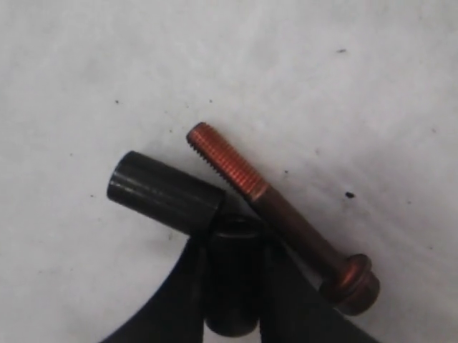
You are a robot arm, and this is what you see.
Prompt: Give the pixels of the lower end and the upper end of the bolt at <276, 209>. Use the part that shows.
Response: <371, 305> and <194, 127>

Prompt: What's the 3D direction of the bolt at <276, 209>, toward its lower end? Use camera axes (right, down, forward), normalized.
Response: (0.71, 0.71, 0.04)

